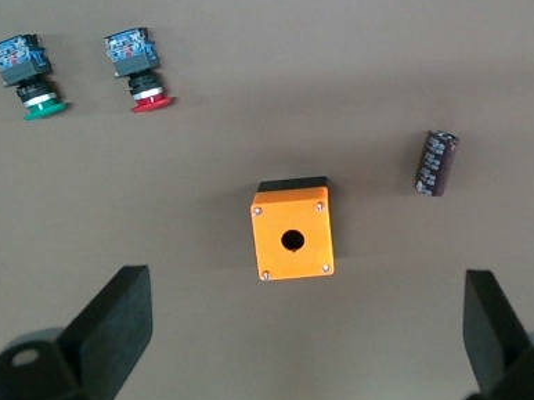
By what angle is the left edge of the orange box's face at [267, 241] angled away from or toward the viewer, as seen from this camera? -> 4° away from the viewer.
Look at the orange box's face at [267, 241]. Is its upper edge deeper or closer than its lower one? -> Closer.
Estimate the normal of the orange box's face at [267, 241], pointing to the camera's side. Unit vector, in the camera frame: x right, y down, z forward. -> x=-0.07, y=0.36, z=-0.93
